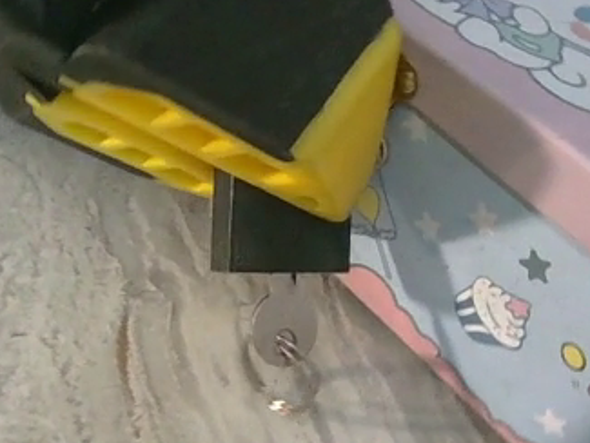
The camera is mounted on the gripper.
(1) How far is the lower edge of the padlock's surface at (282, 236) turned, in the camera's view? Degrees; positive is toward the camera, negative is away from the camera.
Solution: -6
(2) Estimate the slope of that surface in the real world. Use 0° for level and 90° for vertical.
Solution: 46°
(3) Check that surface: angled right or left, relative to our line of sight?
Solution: Right
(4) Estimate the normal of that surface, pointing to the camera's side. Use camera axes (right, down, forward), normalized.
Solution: (0.51, 0.07, -0.86)
